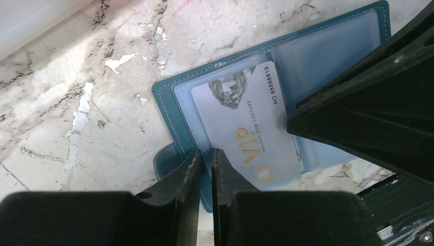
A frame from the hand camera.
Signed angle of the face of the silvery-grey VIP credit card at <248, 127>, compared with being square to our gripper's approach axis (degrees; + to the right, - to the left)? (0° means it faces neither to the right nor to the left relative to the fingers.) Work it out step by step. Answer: Normal (right, down, forward): x=0.11, y=0.26, z=-0.96
Fingers: x=0.00, y=-0.76, z=0.65
Result: 7
